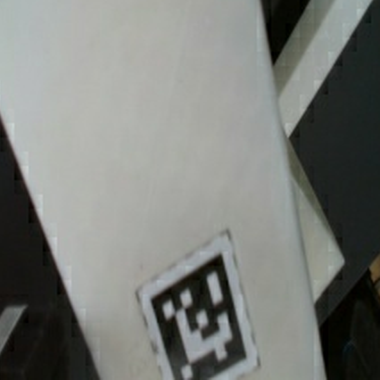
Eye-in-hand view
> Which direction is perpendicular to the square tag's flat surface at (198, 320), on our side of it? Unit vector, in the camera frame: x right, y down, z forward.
x=0.01, y=0.36, z=-0.93
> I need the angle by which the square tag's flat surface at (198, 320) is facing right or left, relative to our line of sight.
3° right
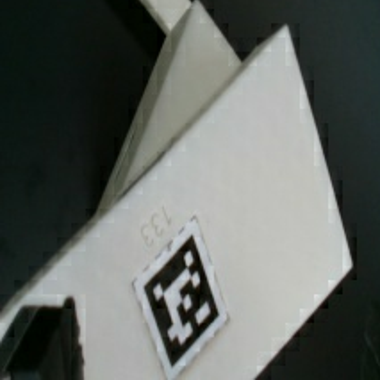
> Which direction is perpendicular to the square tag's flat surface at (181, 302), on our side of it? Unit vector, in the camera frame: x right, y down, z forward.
x=0.13, y=0.15, z=-0.98
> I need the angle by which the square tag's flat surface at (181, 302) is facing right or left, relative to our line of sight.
6° right
